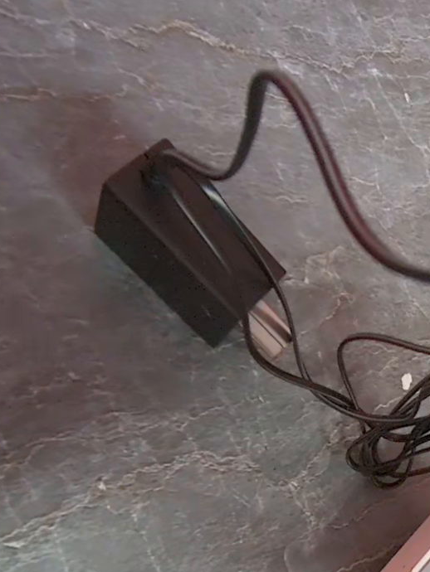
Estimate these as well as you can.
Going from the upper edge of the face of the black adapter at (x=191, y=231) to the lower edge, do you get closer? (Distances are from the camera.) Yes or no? yes
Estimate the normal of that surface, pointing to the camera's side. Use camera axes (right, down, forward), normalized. [0.12, -0.23, -0.97]
